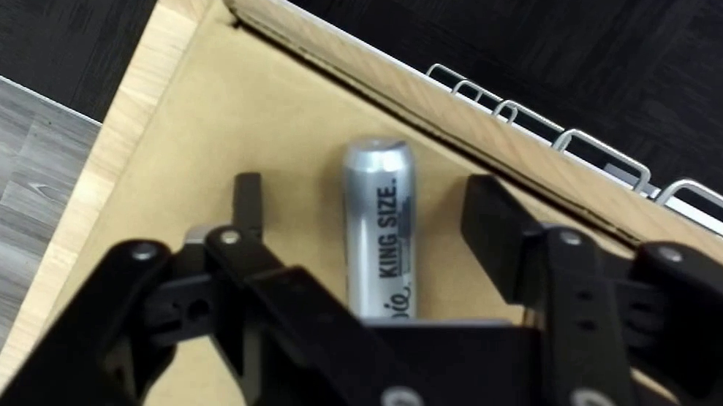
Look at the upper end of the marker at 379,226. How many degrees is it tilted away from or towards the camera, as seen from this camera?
Towards the camera by 22 degrees.

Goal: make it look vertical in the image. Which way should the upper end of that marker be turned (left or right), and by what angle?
Turn it right by 1 degree.

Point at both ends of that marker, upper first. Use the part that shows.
377,138 and 380,320

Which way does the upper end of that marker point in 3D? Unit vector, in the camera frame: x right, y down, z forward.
x=-0.01, y=-0.95, z=-0.32

